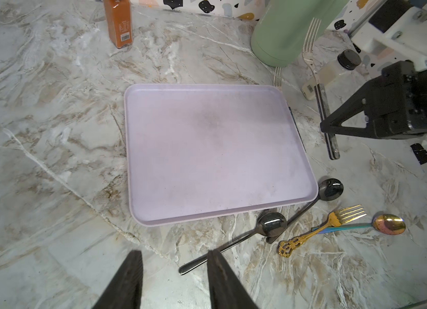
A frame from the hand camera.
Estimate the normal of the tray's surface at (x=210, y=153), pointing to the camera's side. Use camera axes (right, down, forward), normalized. (0.37, -0.34, -0.86)
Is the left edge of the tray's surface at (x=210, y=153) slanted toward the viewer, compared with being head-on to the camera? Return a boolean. True
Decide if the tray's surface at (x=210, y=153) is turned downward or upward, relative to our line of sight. Upward
